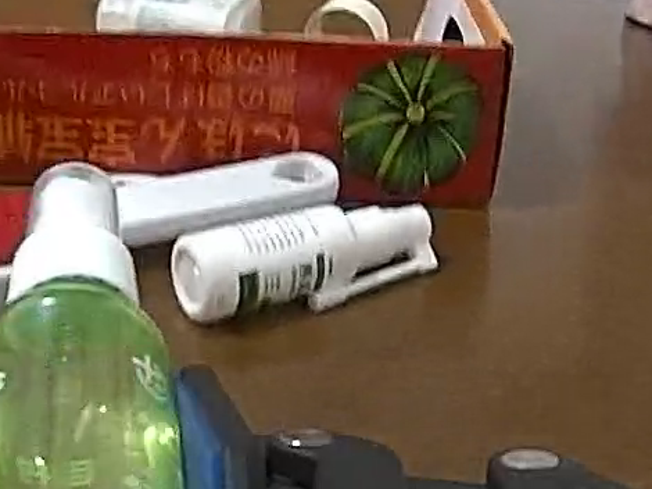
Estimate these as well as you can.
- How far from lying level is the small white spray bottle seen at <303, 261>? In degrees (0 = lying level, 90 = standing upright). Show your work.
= Ends: right <433, 236>; left <172, 284>
Axis, left to right (right, down, forward): [0.81, -0.14, 0.56]
Up: [0.06, -0.90, -0.44]
Result: 4°.
